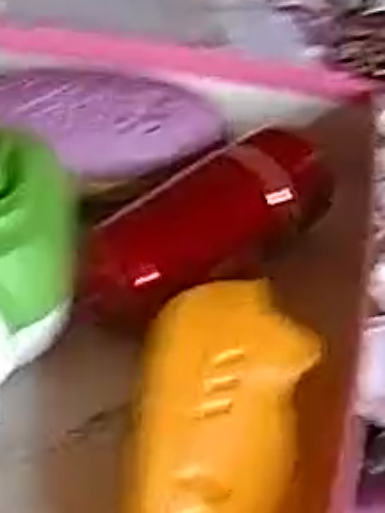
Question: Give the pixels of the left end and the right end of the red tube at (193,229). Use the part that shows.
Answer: (64,306) and (321,154)

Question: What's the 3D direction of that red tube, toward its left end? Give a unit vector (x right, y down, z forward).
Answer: x=-0.72, y=0.44, z=-0.54

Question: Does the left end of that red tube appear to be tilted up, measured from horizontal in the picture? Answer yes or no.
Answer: No

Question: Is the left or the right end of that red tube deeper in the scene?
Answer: Right

